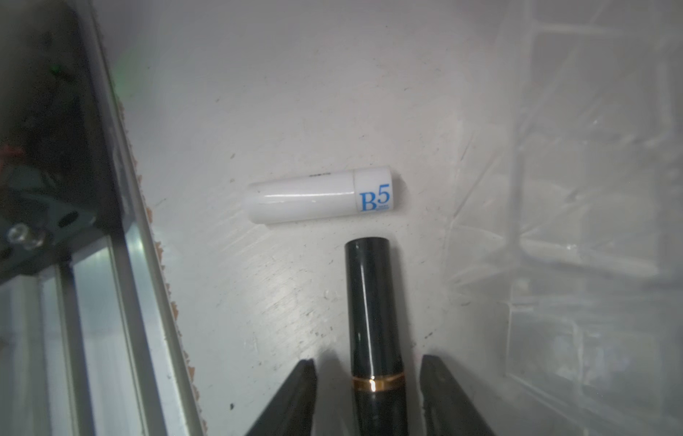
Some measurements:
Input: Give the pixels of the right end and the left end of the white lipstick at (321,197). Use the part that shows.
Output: (394,187) and (244,207)
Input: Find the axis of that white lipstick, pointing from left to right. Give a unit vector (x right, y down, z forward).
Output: [0.98, -0.12, -0.15]
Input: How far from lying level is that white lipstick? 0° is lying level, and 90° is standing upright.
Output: 2 degrees
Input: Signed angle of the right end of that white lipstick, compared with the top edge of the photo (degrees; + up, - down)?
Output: 8
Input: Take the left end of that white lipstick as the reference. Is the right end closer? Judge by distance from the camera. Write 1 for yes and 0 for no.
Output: 1
